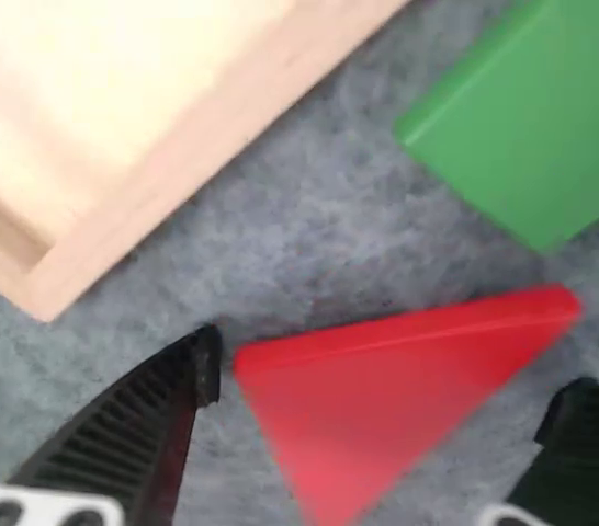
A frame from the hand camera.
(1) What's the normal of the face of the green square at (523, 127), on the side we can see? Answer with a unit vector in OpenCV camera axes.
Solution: (0.03, 0.55, -0.84)
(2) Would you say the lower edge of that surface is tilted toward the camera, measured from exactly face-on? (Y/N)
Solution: N
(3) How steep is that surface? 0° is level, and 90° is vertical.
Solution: 2 degrees
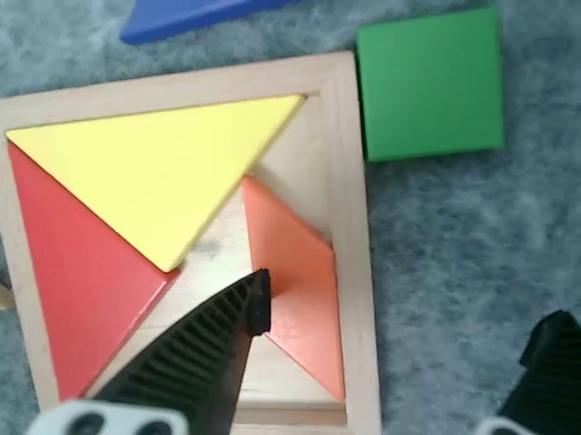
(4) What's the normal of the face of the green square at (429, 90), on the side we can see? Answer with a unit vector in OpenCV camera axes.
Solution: (-0.19, 0.15, -0.97)
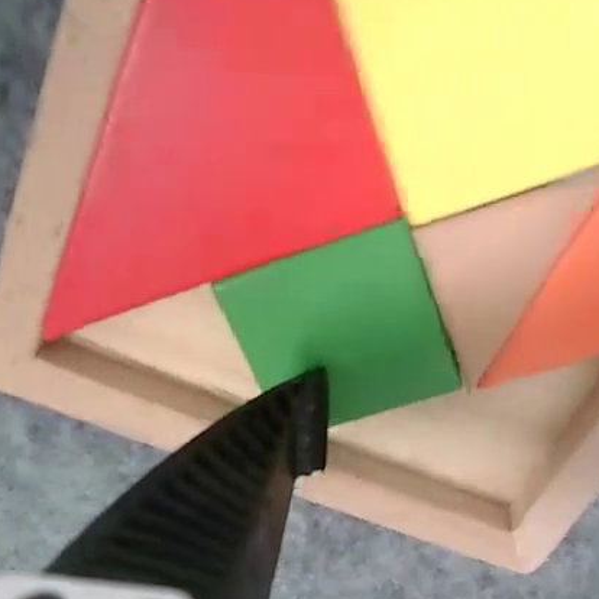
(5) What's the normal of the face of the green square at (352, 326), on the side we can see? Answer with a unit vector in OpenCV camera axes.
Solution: (-0.10, 0.46, -0.88)
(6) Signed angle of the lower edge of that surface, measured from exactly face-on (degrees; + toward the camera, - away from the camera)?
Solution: -30
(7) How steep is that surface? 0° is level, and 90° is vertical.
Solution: 2 degrees
